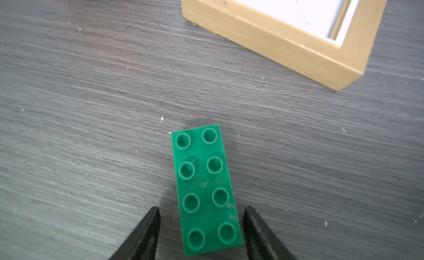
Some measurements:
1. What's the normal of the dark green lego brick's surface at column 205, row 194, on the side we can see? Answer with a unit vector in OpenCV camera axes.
x=0.03, y=-0.24, z=-0.97
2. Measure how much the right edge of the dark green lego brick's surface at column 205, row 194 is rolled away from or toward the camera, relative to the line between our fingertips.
1 degree toward the camera
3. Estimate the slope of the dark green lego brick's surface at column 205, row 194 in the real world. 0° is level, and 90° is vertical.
1 degree
